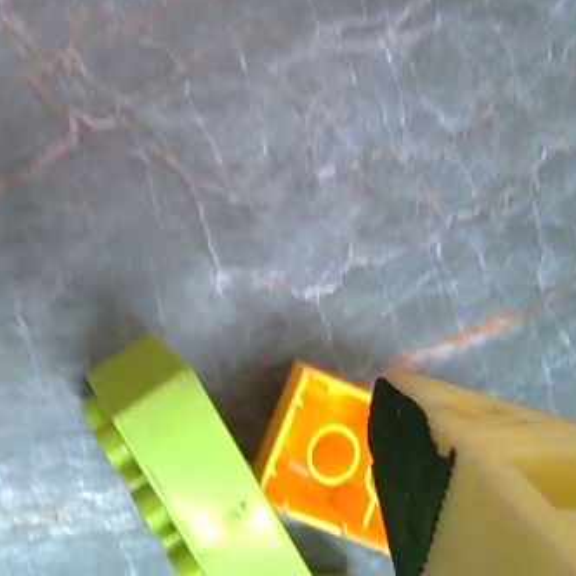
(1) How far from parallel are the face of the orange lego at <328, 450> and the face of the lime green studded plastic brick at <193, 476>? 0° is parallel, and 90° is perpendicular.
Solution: 0 deg
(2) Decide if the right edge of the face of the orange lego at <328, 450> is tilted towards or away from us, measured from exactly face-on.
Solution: Away
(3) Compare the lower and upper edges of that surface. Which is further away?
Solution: Lower
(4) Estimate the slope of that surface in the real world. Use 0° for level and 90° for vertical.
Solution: 1 deg
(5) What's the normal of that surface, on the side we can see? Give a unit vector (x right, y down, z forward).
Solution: (0.43, 0.16, -0.89)
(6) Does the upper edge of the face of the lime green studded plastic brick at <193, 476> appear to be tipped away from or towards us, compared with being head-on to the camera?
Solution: Towards
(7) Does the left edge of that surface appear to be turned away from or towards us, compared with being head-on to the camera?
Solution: Towards
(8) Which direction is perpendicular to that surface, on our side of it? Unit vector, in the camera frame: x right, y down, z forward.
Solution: (0.43, 0.16, -0.89)
